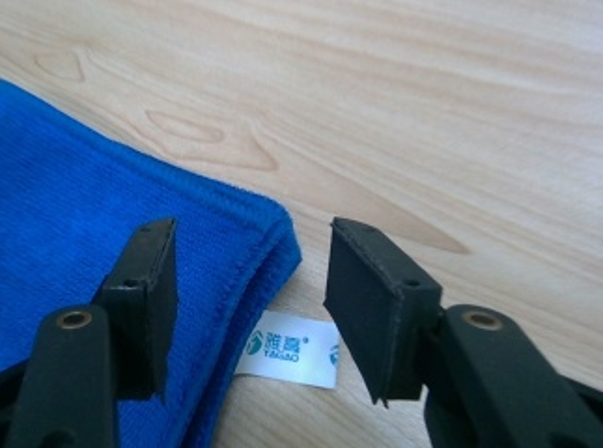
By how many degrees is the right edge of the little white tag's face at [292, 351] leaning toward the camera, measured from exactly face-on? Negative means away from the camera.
-3
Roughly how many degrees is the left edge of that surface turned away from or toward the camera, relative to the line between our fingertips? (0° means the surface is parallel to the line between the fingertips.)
Away from the camera by 7°.
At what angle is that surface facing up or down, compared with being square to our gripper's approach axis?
Up by 42°.
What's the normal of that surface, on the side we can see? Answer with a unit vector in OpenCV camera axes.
(0.07, -0.40, -0.91)
